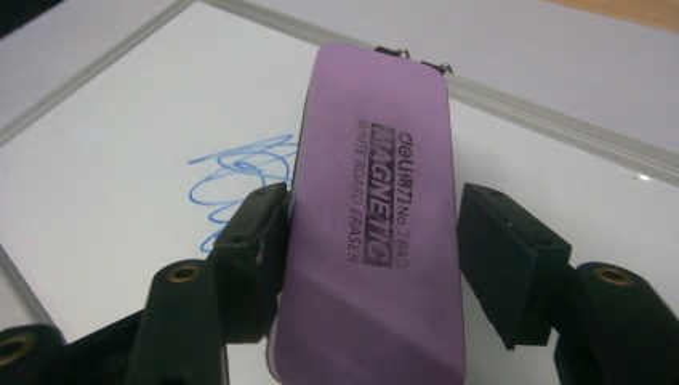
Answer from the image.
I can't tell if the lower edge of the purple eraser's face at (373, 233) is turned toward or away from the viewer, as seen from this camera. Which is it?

Toward

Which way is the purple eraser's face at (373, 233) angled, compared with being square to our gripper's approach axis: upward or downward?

Up

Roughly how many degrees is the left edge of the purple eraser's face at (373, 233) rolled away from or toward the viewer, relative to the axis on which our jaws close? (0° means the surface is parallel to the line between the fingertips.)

7° toward

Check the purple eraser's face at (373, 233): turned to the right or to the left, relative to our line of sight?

Right

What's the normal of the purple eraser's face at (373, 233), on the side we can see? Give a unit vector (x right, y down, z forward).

[0.13, -0.39, -0.91]

